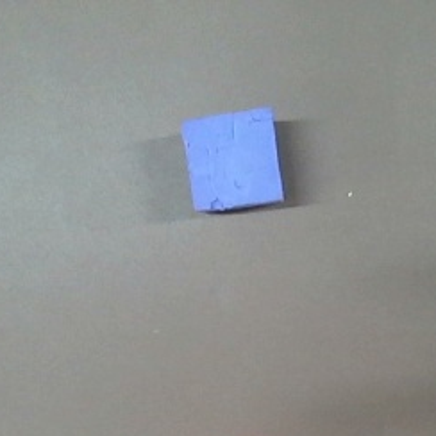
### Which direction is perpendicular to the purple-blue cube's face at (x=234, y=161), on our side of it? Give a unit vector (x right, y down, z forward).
x=-0.08, y=-0.02, z=-1.00

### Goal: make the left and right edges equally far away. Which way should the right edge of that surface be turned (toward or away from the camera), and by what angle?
Turn it away from the camera by 3 degrees.

